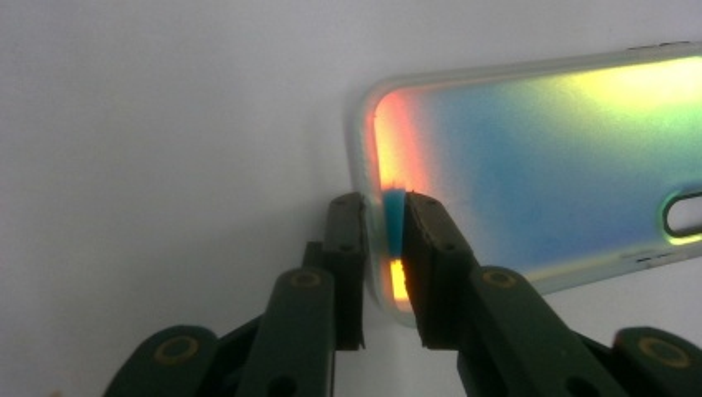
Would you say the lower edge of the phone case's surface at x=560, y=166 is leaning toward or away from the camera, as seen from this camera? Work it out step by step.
Normal (right, down, forward): (0.21, 0.19, -0.96)
Result: Away from the camera

